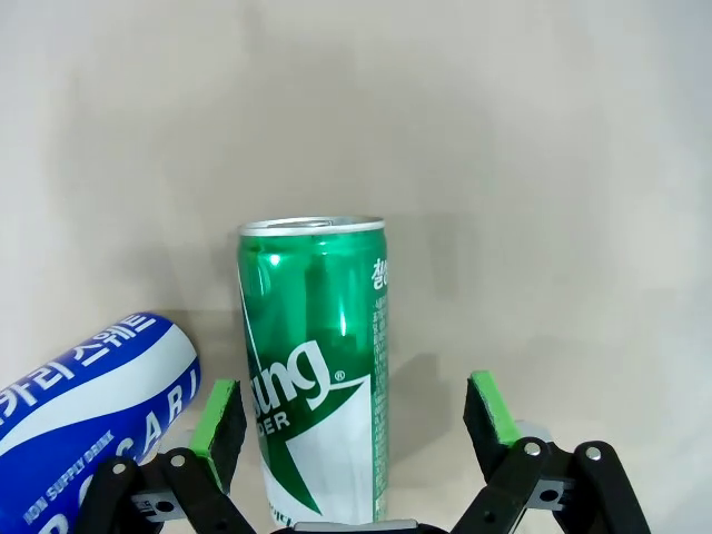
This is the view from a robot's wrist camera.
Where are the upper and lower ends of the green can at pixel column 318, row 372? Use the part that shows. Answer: column 312, row 217 and column 329, row 526
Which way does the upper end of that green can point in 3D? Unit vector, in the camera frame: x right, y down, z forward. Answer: [-0.02, -0.98, -0.18]
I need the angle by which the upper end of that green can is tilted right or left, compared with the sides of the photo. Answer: 3 degrees left
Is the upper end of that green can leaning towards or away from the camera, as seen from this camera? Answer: towards the camera
